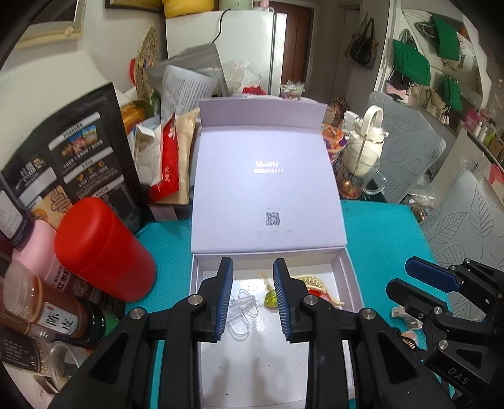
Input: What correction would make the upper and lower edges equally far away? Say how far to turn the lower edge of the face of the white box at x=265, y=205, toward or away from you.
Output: Turn it 20 degrees away from me.
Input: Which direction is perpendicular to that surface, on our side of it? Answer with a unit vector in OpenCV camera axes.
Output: (0.06, -0.34, -0.94)
